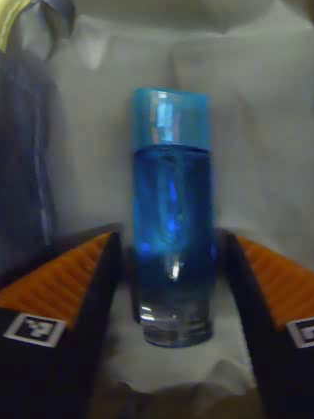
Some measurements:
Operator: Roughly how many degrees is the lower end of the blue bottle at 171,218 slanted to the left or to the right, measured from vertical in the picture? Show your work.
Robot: Ends: lower 181,346; upper 162,87
Result: 4 degrees right.
